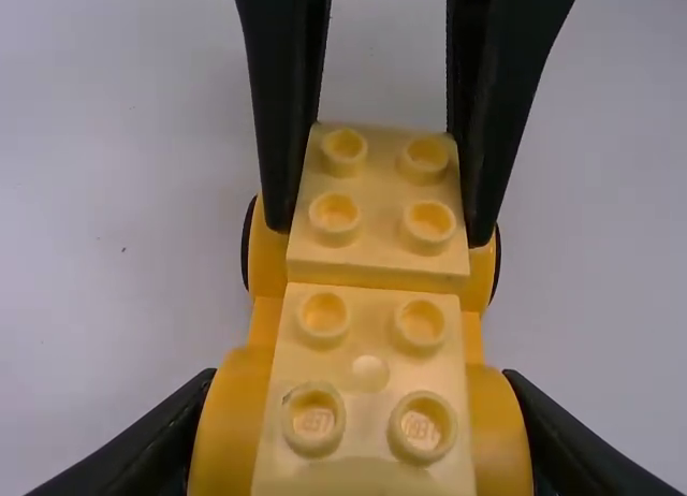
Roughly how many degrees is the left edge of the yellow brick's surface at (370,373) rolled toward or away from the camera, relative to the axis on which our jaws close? 4 deg toward the camera
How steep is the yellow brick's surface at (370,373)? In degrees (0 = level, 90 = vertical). 2 deg
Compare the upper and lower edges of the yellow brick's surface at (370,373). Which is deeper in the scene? the upper edge
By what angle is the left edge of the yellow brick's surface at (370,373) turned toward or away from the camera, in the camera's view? 6 deg toward the camera
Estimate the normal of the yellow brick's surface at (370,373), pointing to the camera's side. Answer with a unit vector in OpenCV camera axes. x=0.05, y=-0.55, z=-0.84
